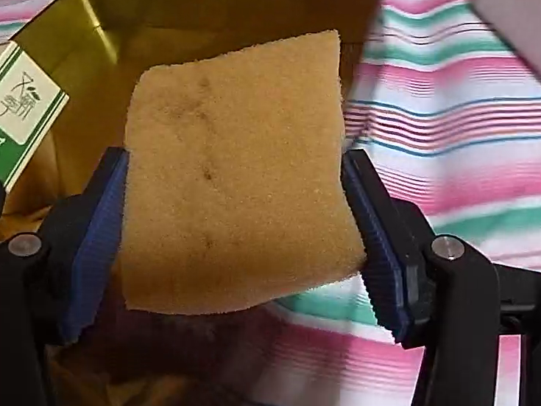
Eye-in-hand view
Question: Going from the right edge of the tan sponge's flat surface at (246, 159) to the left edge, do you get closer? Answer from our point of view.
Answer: No

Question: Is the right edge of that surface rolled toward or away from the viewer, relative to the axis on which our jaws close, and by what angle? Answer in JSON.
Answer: {"direction": "toward", "degrees": 11}

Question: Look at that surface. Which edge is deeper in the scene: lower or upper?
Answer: Upper

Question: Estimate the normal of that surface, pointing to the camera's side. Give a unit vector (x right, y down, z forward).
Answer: [-0.12, -0.34, -0.93]

